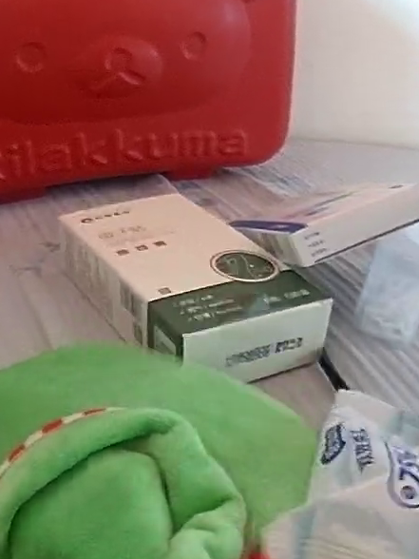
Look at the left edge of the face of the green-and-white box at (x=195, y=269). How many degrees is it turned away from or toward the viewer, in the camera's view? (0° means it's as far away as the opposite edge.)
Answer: toward by 4 degrees
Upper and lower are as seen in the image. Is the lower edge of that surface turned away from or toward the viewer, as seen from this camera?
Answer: toward
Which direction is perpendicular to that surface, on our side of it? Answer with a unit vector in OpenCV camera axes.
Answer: [0.05, -0.87, -0.50]
